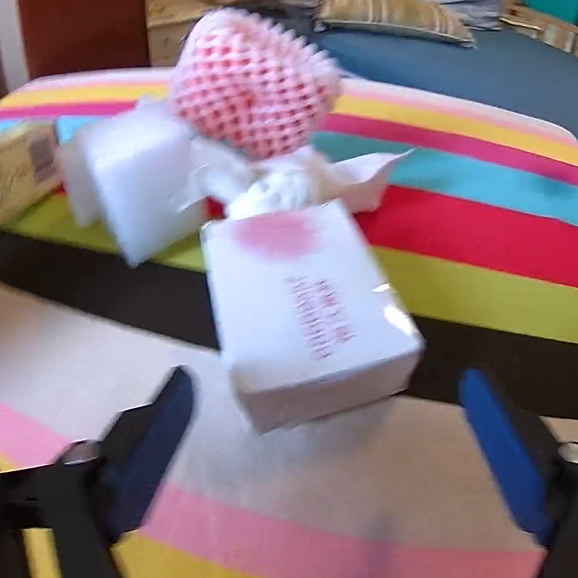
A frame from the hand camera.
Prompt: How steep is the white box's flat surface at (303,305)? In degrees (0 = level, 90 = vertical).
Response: 2 degrees

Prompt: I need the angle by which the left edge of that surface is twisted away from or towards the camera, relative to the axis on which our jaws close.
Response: Towards the camera by 2 degrees

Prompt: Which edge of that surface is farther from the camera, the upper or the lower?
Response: The upper edge

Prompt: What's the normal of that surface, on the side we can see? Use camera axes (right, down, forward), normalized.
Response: (-0.04, -0.63, -0.78)

